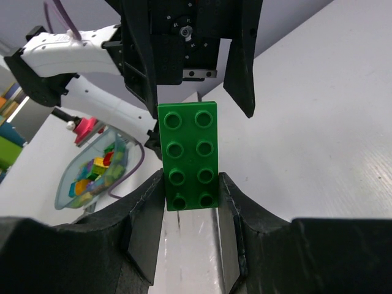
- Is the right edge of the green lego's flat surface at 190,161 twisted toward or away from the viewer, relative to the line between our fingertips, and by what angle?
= 1 deg away from the viewer
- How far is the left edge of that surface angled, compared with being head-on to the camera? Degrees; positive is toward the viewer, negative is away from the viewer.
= -2
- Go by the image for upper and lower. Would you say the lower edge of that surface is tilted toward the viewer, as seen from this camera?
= no
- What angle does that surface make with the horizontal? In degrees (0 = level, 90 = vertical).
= 66 deg
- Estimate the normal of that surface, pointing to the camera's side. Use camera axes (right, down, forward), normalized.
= (-0.01, 0.27, -0.96)
